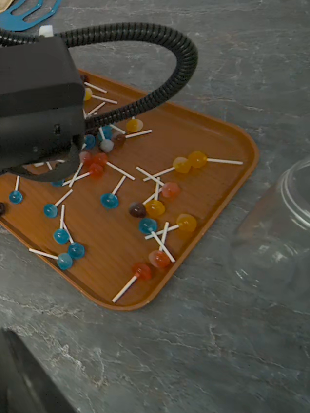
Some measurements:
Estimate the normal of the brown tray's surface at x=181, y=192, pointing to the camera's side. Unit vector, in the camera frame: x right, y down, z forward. [0.17, -0.47, -0.86]
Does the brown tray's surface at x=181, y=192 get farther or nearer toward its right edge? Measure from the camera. farther
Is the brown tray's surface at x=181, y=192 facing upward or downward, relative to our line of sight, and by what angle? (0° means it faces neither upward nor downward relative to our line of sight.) up by 31 degrees
